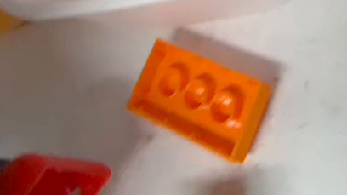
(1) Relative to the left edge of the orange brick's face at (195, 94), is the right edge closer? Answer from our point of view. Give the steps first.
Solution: Normal (right, down, forward): [-0.61, -0.17, -0.77]
Result: yep
